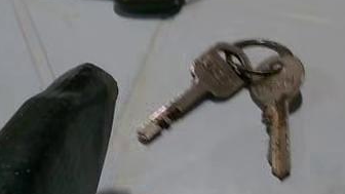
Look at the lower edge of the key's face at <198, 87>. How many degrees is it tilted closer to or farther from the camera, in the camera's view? 32° closer.
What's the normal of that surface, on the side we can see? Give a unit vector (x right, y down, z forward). (-0.02, -0.51, -0.86)
